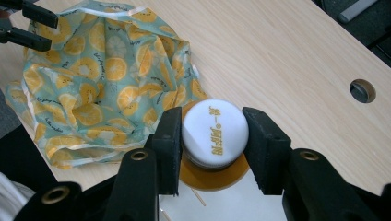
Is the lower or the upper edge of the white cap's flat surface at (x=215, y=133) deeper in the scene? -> Upper
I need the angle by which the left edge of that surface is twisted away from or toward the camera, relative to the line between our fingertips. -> 2 deg toward
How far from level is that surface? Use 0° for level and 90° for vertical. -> 4 deg
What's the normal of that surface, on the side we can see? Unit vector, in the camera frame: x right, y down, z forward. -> [0.04, -0.35, -0.94]
